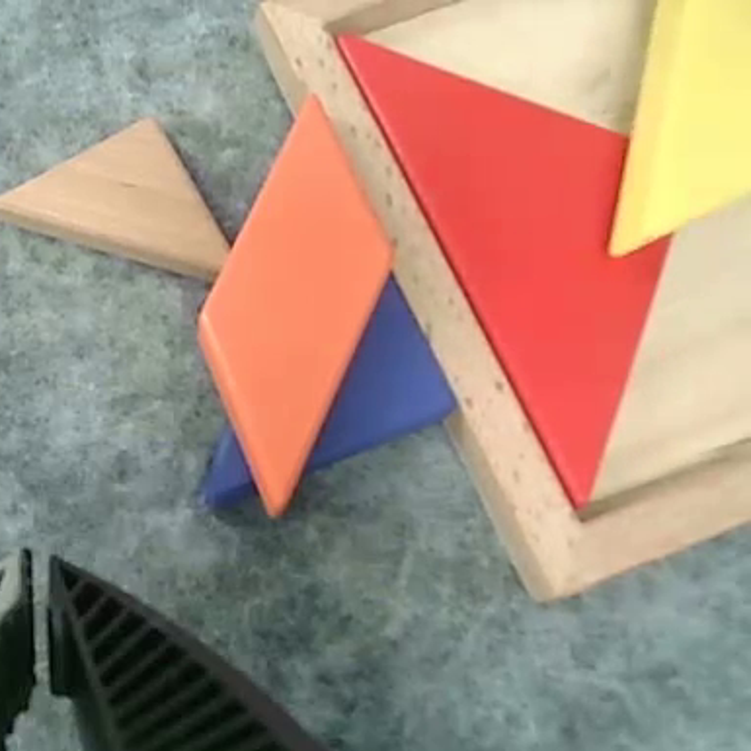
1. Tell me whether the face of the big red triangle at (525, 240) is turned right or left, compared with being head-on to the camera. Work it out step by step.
Normal (right, down, forward): (0.36, -0.29, -0.89)
Result: Right.
